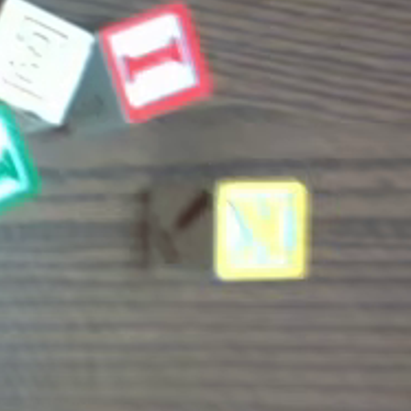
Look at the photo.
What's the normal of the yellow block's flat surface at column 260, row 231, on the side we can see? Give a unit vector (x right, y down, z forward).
(0.64, 0.02, -0.77)
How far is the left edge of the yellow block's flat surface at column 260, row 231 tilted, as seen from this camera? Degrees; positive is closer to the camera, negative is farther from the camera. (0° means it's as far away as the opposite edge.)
43
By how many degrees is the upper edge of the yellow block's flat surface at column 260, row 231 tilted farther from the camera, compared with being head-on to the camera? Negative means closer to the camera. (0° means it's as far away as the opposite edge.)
-4
